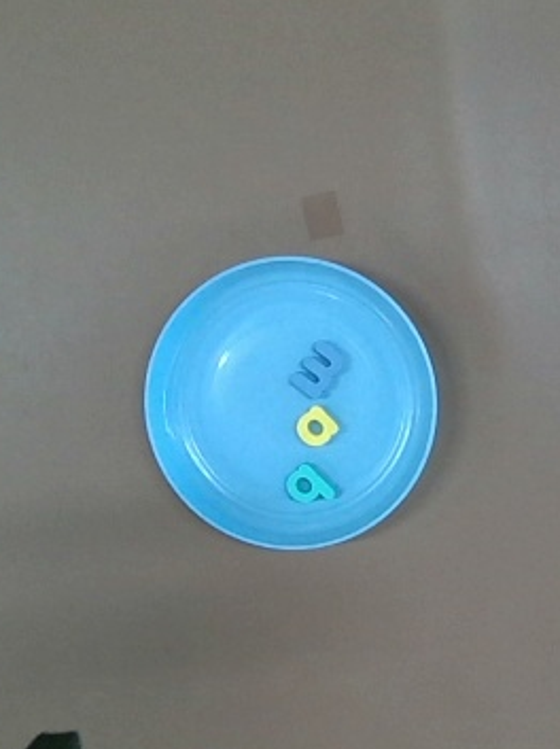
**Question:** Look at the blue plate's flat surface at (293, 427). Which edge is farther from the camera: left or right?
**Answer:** left

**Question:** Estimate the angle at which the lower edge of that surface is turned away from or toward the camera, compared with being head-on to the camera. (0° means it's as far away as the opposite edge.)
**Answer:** away by 6°

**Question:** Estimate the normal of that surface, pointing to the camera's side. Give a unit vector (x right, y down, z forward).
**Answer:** x=-0.18, y=0.04, z=-0.98

